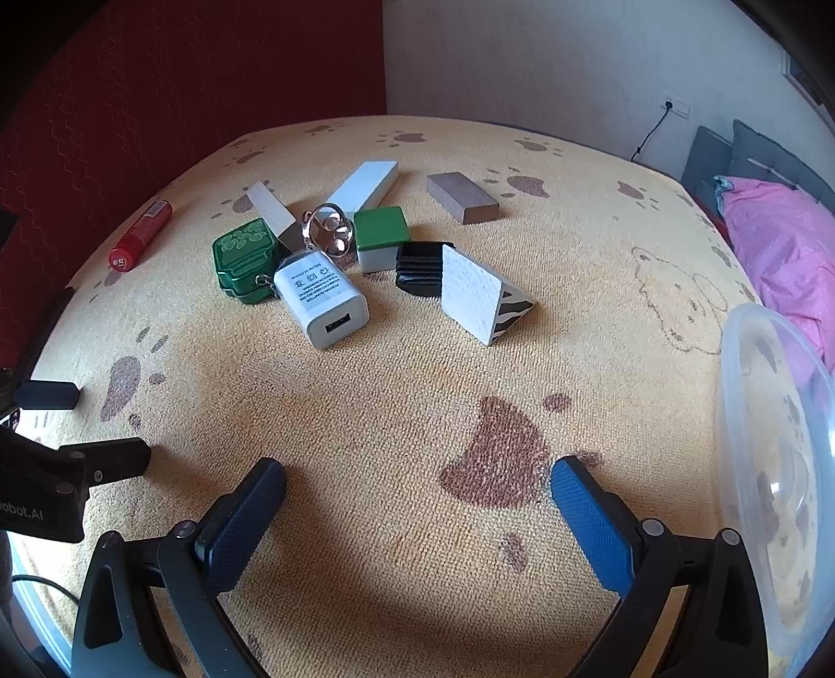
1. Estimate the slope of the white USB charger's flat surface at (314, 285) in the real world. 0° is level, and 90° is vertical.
2°
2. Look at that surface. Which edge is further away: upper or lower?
The upper edge
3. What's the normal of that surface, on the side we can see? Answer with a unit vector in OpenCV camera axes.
[-0.02, -0.59, -0.81]
